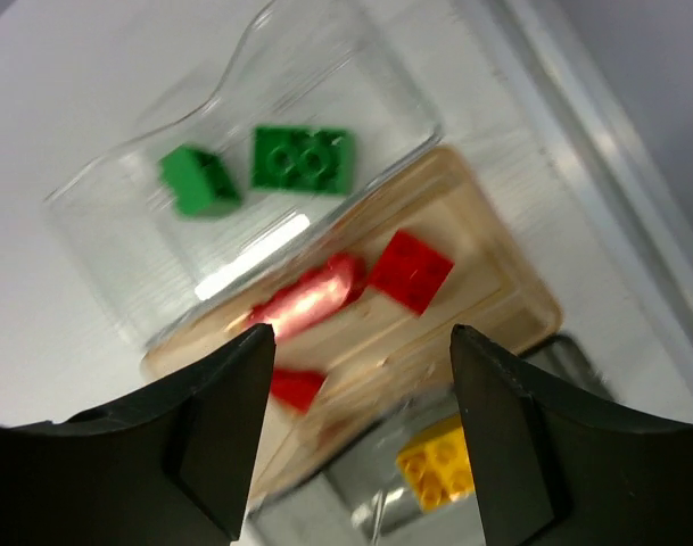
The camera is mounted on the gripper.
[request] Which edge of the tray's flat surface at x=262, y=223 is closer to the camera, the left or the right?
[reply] Right.
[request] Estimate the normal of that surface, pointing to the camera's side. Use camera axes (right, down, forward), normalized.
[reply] [-0.22, 0.12, -0.97]
